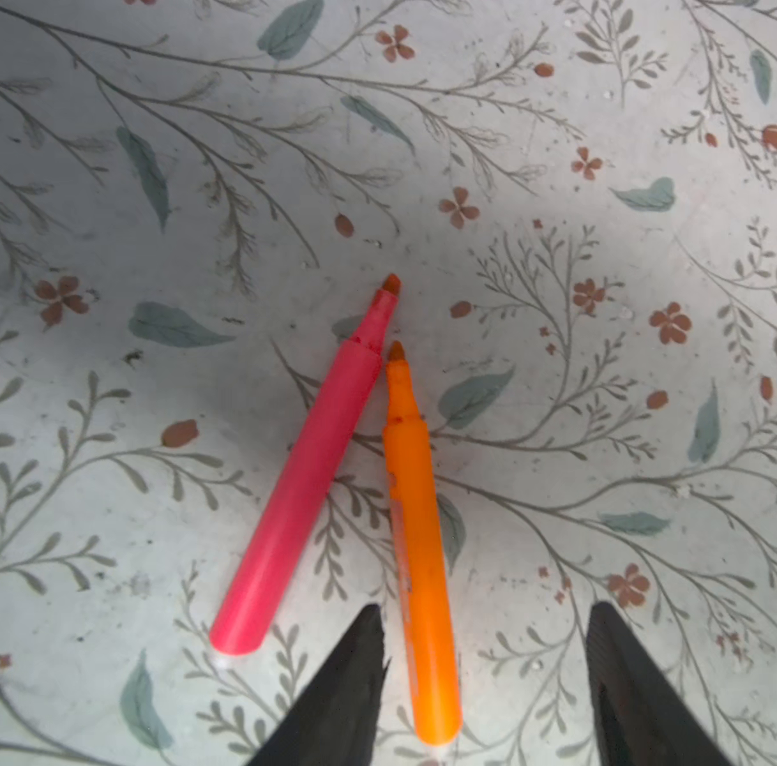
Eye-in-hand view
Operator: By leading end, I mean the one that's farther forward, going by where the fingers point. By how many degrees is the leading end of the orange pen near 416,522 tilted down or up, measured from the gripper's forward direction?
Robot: 57° up
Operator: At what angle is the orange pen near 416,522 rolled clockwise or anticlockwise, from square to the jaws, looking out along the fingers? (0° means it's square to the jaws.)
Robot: 10° anticlockwise
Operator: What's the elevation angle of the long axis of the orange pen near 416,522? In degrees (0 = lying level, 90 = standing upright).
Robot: 3°
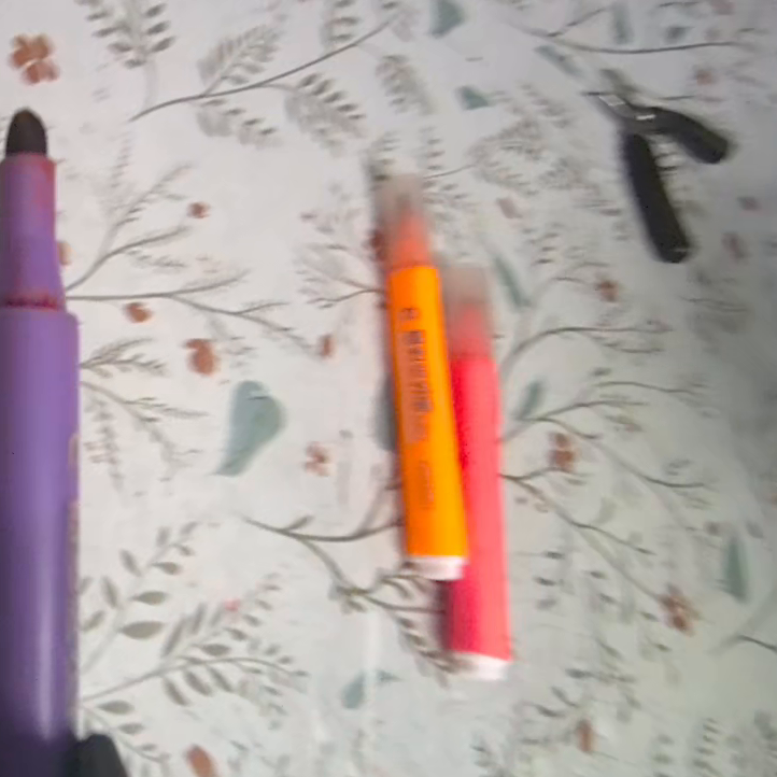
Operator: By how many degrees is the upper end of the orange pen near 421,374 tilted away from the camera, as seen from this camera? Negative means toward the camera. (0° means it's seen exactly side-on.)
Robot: 18
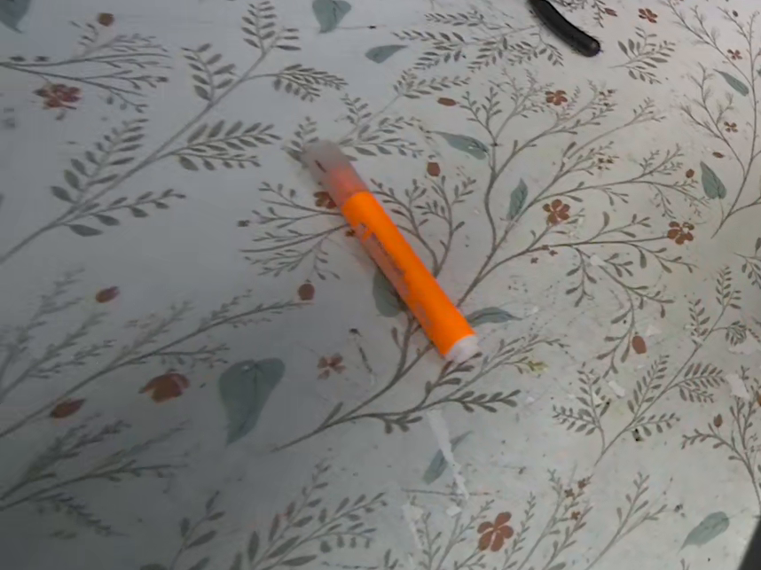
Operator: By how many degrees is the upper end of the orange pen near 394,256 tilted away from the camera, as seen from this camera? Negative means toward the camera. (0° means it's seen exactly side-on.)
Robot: 29
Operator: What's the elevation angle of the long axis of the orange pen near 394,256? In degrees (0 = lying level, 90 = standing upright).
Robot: 0°
